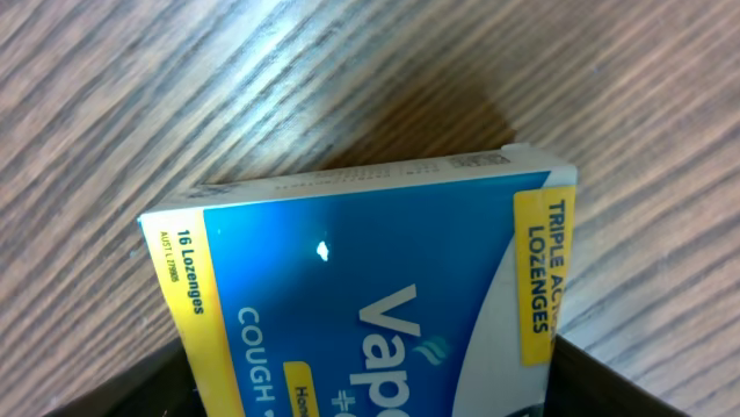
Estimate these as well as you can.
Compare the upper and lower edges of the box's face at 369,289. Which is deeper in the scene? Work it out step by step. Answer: Normal (right, down, forward): (-0.01, 0.27, -0.96)
Result: the lower edge
